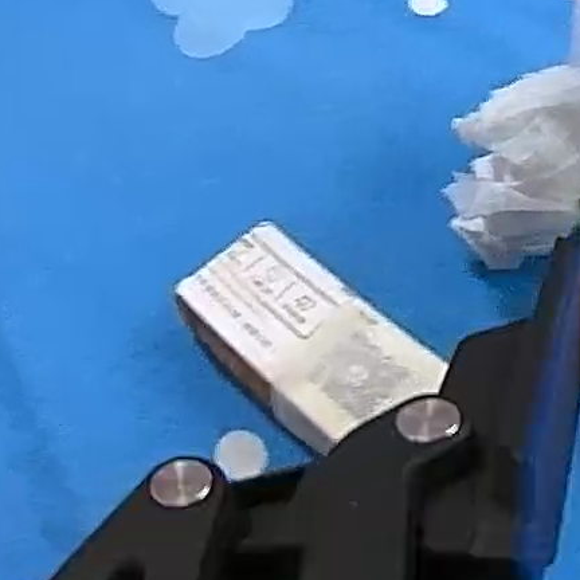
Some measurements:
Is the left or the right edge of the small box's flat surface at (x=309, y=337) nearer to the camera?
The right edge.
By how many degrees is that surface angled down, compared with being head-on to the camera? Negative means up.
-29
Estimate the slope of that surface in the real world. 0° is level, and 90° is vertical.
1°.
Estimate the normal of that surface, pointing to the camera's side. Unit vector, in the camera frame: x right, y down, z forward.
(-0.16, -0.53, -0.83)
